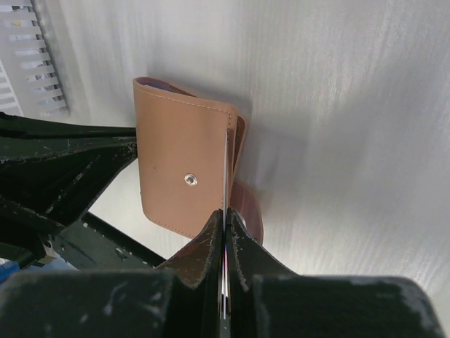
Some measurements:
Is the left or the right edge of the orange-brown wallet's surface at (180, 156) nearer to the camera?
right
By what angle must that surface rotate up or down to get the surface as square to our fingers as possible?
turn it 21° down
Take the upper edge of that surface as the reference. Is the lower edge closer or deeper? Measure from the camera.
deeper
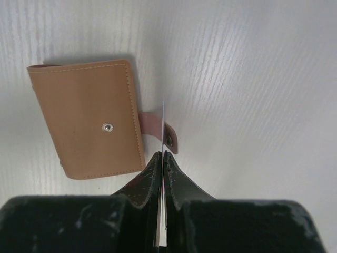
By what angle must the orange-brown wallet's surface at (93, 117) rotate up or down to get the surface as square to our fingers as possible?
turn it 21° down
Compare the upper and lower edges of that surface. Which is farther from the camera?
lower
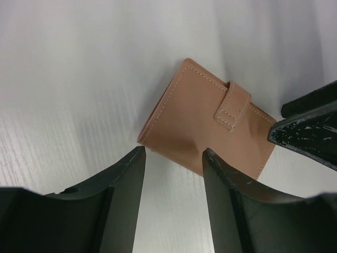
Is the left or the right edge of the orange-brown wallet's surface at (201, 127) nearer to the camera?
left
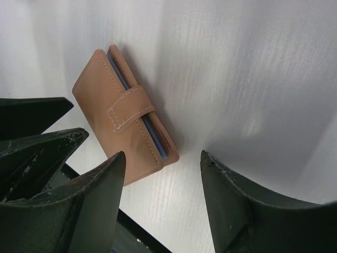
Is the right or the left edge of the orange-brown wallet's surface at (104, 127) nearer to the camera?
right
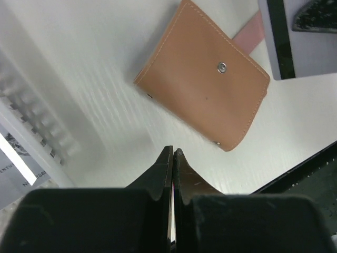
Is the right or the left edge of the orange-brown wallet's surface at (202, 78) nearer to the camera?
left
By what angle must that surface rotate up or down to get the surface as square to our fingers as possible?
turn it 39° down
